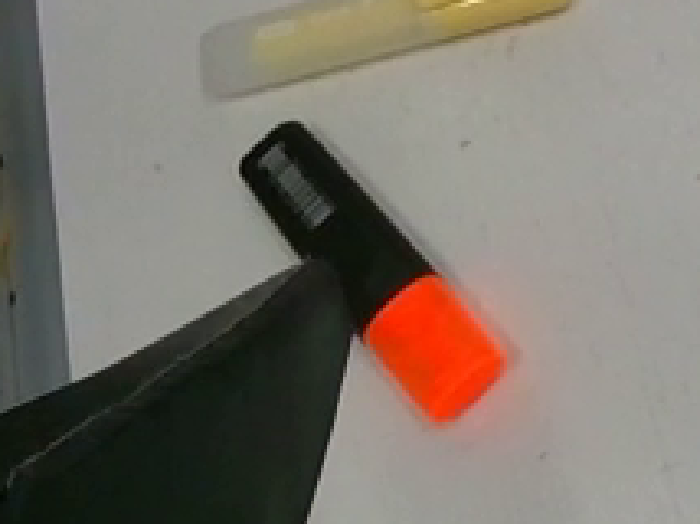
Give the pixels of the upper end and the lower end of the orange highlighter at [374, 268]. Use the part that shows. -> [266, 136] and [480, 397]
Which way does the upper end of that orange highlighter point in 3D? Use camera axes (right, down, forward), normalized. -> [-0.53, -0.66, 0.53]
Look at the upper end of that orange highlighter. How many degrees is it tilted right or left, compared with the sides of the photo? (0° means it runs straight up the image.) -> 39° left
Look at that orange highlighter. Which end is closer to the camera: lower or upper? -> lower
